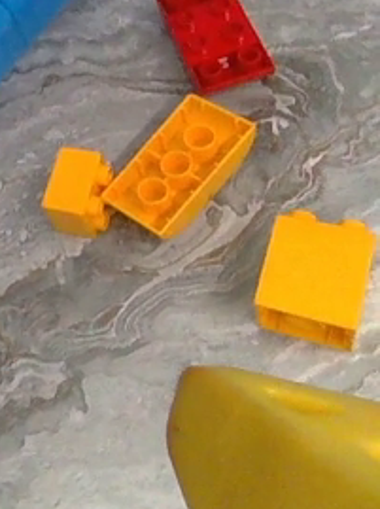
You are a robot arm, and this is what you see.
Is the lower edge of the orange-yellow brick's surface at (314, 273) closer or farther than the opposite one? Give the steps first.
Normal (right, down, forward): x=-0.10, y=-0.33, z=-0.94
Result: Closer
